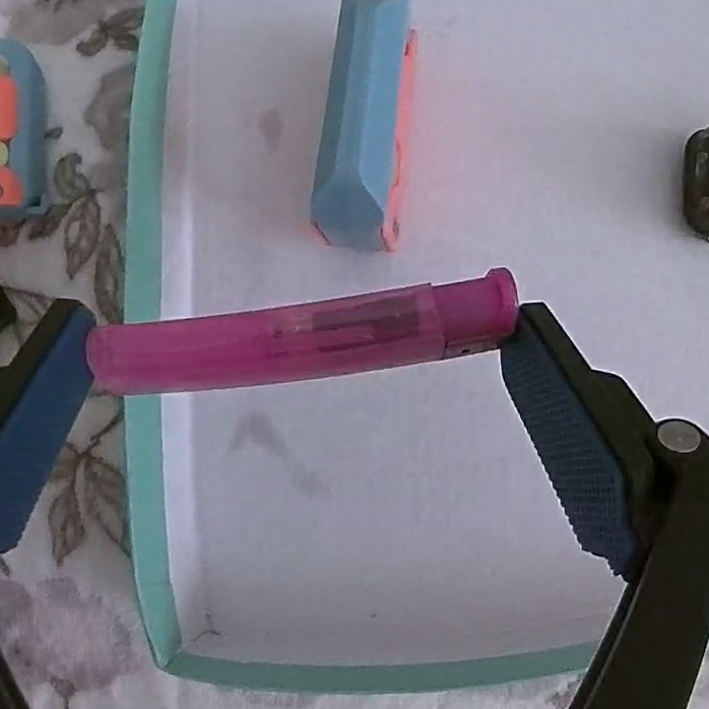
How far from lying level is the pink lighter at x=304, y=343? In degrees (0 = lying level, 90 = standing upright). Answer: 3°
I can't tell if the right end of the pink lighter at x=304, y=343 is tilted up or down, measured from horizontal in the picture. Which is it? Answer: up
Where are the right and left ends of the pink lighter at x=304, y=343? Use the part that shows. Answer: x=519, y=304 and x=88, y=366
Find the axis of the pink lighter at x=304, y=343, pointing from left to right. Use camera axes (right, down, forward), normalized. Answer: (0.99, -0.15, -0.06)
